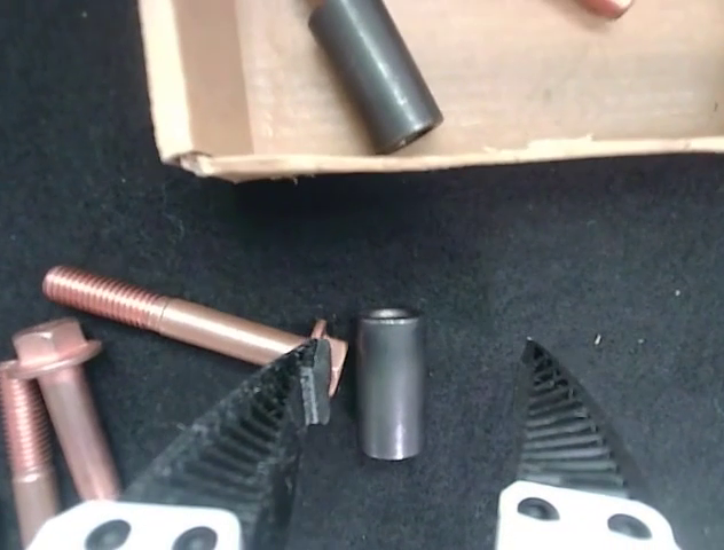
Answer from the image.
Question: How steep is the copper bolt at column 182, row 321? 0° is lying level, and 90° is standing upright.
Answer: 1°

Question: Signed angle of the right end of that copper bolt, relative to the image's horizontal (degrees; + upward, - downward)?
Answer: -17

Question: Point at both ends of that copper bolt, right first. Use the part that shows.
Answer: column 301, row 358 and column 44, row 279

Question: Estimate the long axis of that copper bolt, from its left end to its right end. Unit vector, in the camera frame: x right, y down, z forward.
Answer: x=0.95, y=0.31, z=0.04

